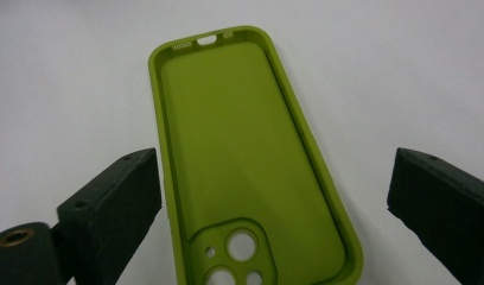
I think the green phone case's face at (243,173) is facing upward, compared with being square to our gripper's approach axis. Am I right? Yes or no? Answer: yes
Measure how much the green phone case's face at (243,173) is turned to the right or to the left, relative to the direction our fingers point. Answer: to the left by 2 deg
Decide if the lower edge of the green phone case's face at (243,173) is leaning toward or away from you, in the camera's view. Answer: toward me
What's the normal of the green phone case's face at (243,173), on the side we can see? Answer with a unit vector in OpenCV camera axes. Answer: [-0.05, -0.45, -0.89]
